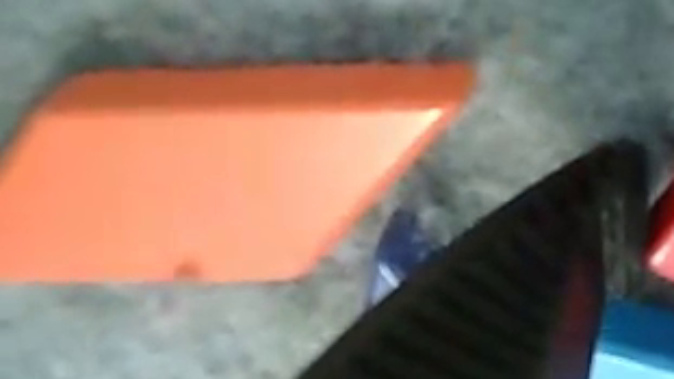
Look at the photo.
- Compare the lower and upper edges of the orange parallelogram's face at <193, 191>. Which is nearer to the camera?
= Upper.
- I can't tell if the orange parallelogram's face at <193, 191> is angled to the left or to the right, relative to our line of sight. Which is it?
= Left.
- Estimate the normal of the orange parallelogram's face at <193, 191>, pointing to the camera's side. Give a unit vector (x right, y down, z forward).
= (-0.35, 0.60, -0.72)
